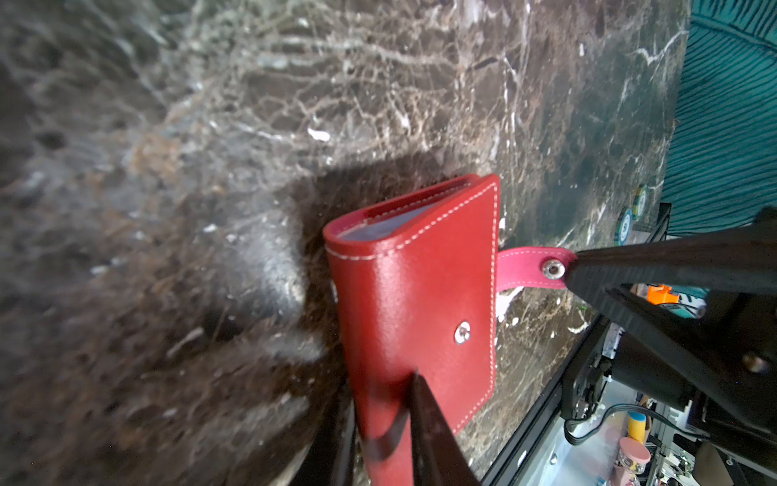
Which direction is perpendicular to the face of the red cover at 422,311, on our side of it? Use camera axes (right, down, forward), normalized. x=0.67, y=0.24, z=-0.71
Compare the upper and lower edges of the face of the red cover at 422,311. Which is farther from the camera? lower
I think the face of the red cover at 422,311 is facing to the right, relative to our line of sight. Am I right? yes
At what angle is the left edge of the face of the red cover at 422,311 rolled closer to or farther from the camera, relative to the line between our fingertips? 39° closer
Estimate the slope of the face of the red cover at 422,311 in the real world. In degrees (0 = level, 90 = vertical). 5°
